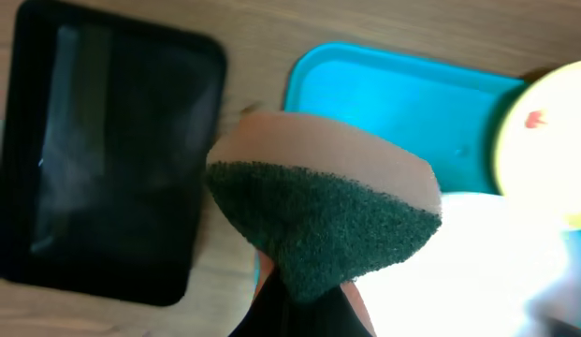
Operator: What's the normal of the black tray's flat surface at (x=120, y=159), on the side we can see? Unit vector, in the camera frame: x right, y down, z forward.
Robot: x=0.04, y=0.13, z=-0.99
